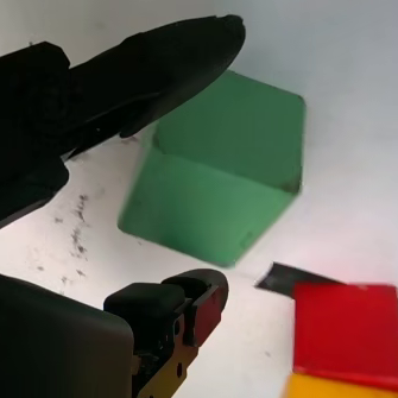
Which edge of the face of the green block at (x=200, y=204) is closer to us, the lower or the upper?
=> upper
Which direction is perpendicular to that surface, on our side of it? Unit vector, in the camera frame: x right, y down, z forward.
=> [-0.13, 0.75, -0.65]
